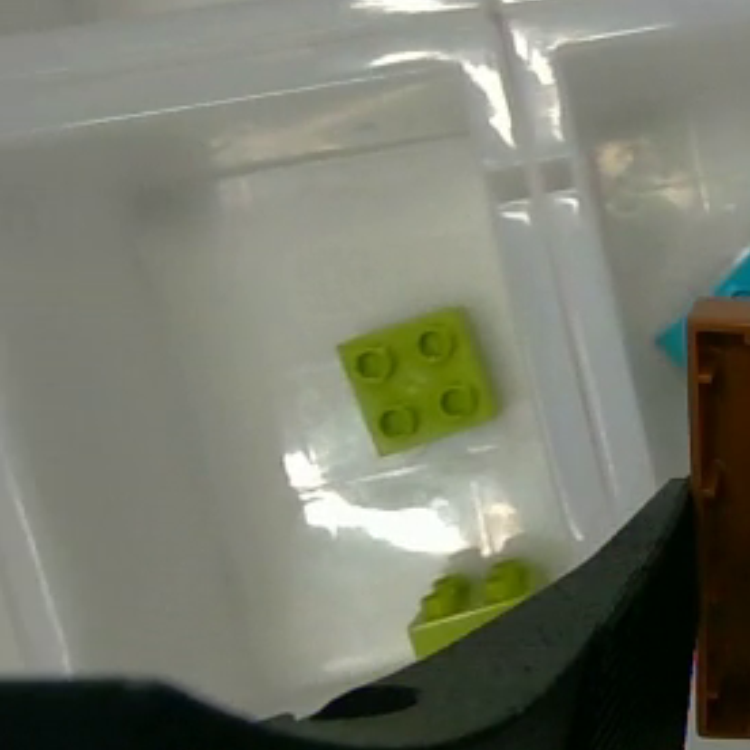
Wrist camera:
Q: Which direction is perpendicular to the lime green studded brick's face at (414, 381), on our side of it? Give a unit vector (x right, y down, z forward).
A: (-0.16, 0.06, -0.99)
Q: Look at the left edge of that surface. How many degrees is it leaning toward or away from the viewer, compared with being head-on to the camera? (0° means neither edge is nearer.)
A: 7 degrees away from the viewer
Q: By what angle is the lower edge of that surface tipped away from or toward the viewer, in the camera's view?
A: 4 degrees away from the viewer
